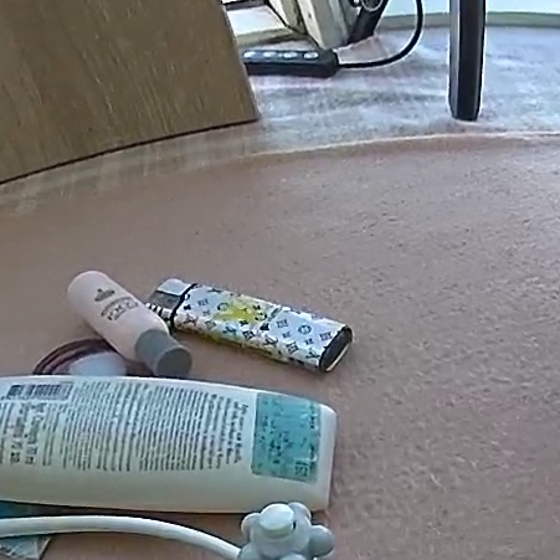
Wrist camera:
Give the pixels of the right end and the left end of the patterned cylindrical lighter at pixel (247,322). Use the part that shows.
(346,353) and (147,296)
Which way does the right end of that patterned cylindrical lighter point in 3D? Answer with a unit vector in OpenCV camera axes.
x=0.83, y=0.20, z=-0.52
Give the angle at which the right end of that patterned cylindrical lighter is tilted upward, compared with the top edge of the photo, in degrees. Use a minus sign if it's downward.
-16
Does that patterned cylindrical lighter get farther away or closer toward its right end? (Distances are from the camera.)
closer
